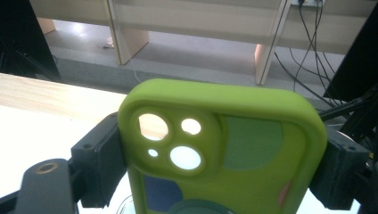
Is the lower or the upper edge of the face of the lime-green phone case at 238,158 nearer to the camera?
The upper edge

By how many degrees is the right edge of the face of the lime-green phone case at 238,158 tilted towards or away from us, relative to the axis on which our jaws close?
Towards us by 10°

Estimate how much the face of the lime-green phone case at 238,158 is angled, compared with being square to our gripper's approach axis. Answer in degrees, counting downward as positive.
5

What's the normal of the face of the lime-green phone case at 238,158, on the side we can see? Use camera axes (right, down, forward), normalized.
[-0.17, 0.39, -0.91]

